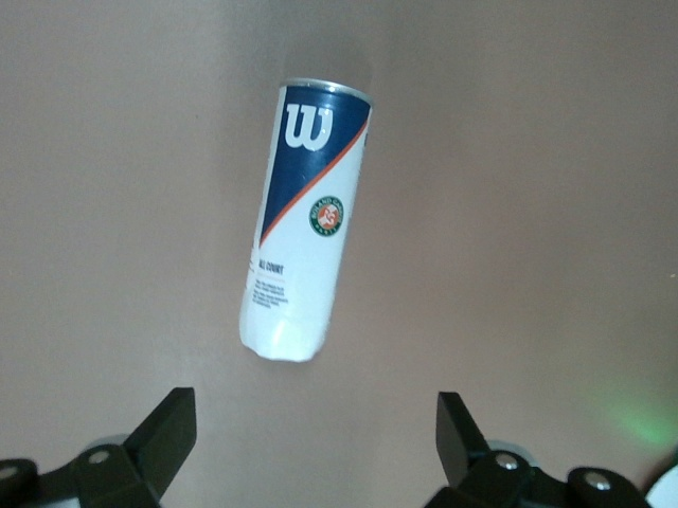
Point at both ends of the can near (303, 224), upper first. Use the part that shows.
(331, 82) and (275, 360)
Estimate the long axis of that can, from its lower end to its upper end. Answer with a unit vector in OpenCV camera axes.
[0.21, -0.97, -0.13]
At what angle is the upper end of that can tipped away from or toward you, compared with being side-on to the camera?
5 deg toward me
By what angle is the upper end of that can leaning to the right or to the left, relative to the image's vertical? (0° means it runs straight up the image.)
11 deg to the right
